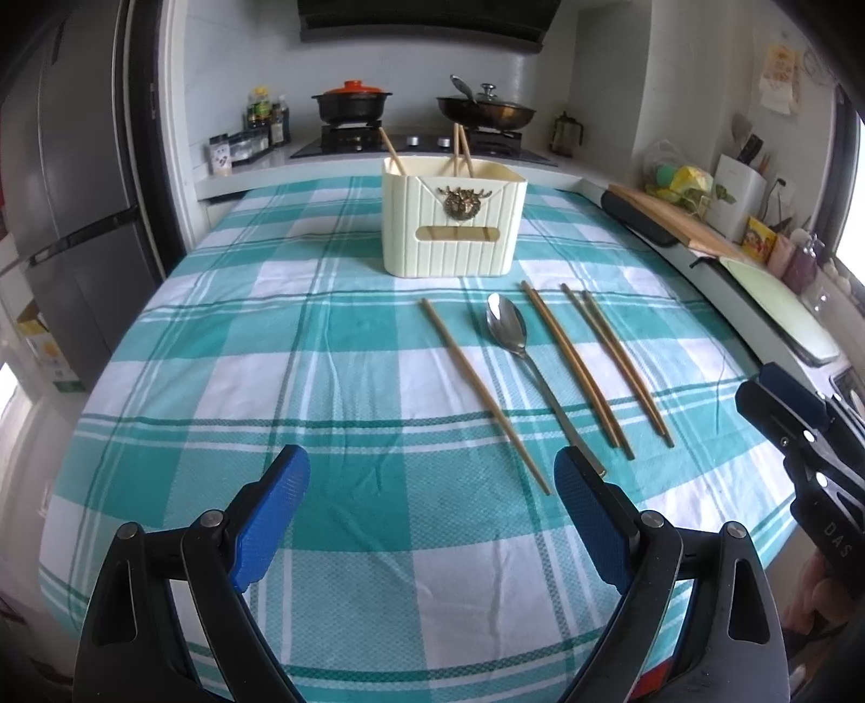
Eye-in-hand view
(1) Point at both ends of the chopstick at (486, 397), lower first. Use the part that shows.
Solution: (549, 494) and (421, 299)
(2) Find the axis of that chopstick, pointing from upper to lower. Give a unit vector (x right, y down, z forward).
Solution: [0.38, 0.63, -0.68]
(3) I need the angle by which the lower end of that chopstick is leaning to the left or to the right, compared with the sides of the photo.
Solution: 33 degrees right.
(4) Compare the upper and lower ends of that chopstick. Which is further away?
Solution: Upper.
